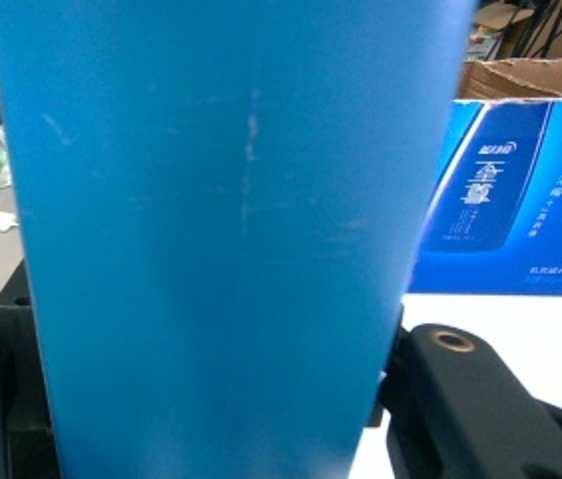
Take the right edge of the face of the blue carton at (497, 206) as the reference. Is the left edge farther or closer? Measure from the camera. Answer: Closer
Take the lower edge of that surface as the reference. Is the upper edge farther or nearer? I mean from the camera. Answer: Nearer
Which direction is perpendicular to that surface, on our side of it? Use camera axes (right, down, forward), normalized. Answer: (0.15, 0.57, -0.81)
